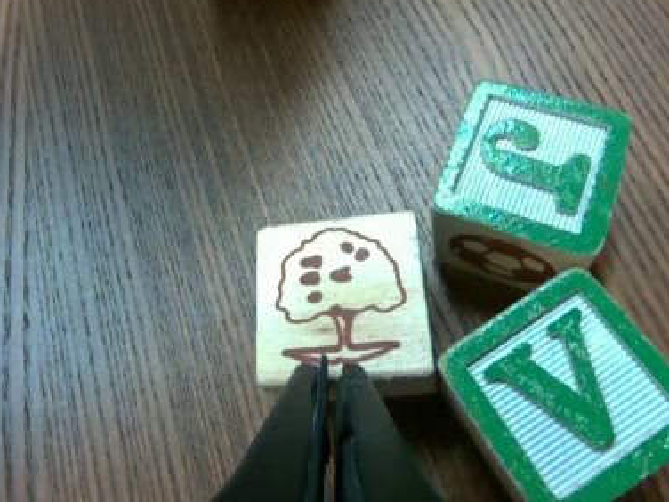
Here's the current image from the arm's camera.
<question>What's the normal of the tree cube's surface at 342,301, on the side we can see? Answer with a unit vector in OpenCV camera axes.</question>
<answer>x=-0.17, y=-0.32, z=-0.93</answer>
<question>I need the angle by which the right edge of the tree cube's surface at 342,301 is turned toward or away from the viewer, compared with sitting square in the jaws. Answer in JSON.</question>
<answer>{"direction": "toward", "degrees": 10}</answer>
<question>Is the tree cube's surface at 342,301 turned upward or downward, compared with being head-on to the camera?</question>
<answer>Up</answer>
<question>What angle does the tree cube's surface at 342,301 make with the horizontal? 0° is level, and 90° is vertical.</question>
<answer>1 degree</answer>
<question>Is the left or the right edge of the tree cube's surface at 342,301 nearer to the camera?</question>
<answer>Right</answer>
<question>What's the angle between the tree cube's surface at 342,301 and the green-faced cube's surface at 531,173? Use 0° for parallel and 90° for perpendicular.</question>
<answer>1 degree</answer>
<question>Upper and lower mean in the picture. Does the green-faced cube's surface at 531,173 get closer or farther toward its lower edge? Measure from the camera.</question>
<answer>Closer</answer>
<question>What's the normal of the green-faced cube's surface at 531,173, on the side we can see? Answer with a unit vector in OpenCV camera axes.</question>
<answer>x=-0.19, y=-0.31, z=-0.93</answer>
